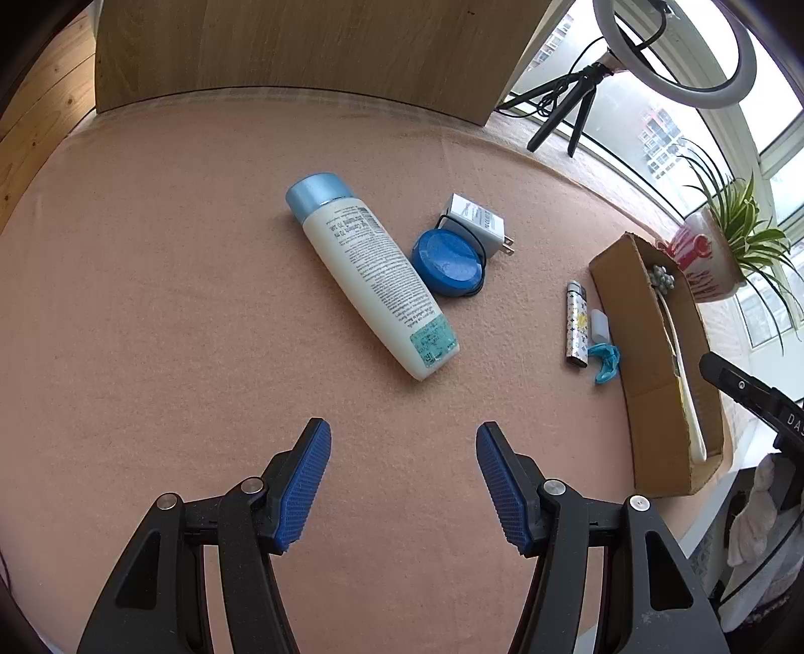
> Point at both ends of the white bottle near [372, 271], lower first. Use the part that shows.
[439, 367] and [305, 176]
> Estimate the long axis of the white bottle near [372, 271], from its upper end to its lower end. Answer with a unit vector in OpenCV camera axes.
x=0.57, y=0.82, z=-0.08
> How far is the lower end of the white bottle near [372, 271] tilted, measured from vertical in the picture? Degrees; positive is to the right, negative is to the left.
35
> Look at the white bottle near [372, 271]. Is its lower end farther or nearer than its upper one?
Nearer.
